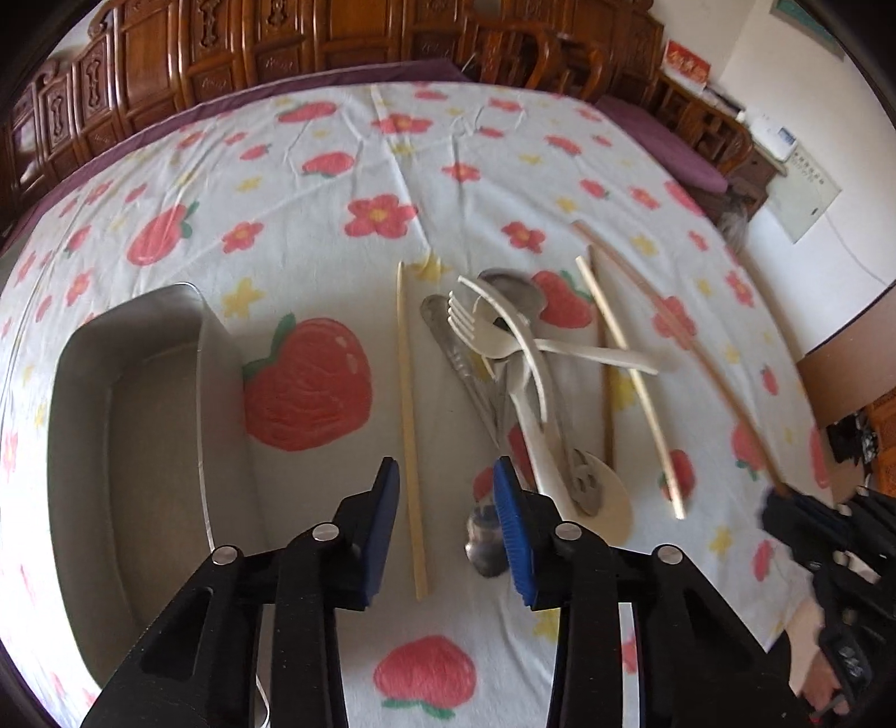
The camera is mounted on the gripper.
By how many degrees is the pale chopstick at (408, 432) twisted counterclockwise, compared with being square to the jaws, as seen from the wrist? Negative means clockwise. 7
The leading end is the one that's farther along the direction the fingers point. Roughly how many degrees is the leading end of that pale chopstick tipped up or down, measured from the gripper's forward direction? up by 52°
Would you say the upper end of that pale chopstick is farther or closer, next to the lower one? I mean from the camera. farther
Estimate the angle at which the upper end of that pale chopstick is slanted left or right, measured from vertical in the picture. left by 4°
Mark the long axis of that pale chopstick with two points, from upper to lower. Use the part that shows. (401, 262) and (423, 600)
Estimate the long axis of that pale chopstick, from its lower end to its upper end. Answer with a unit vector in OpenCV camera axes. (-0.10, -0.90, 0.43)
